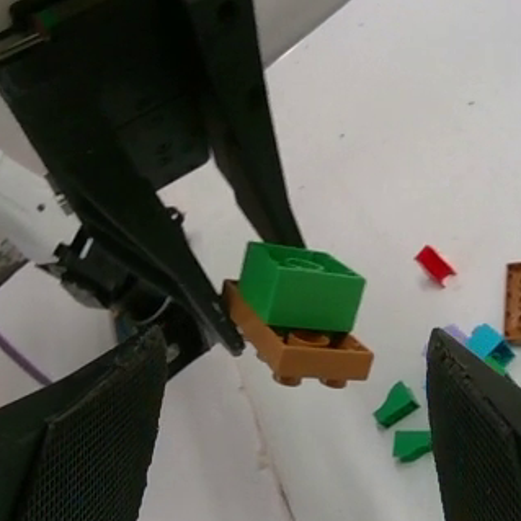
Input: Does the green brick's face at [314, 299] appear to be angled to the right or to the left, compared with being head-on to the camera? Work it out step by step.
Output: Normal (right, down, forward): [0.31, 0.27, -0.91]
Result: To the right
